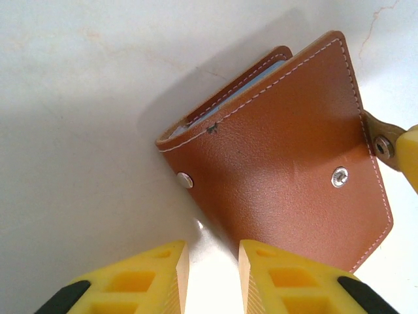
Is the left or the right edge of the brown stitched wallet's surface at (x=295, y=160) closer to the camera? Left.
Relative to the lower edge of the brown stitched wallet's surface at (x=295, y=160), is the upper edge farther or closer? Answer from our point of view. Closer.
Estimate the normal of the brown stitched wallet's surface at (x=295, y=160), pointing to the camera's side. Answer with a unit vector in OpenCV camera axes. (0.39, 0.21, -0.90)
